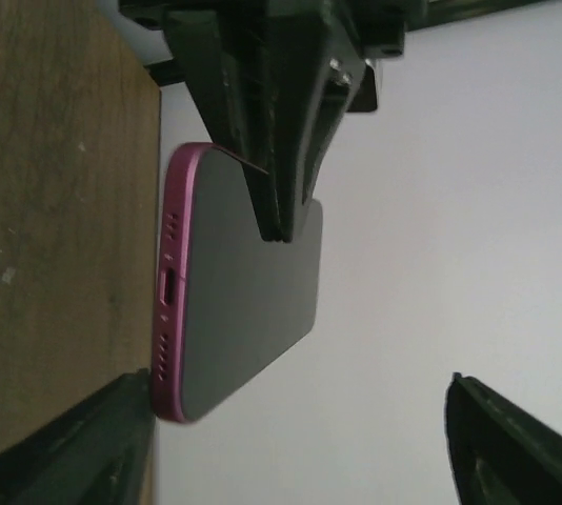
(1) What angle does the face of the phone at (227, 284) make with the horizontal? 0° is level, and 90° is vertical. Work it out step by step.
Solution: Normal (right, down, forward): [0.96, 0.06, -0.27]
Up: [0.97, -0.13, -0.20]
Result: 12°
